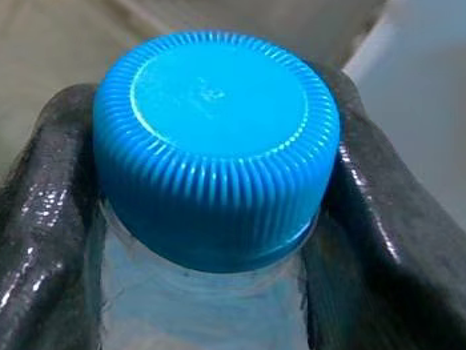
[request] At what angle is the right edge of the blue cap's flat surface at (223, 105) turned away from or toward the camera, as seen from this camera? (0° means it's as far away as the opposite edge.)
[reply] 6 deg away
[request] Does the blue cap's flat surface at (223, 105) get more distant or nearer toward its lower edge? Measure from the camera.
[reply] nearer
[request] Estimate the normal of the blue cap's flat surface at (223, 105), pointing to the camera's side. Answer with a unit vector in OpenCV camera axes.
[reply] x=0.09, y=-0.65, z=-0.76
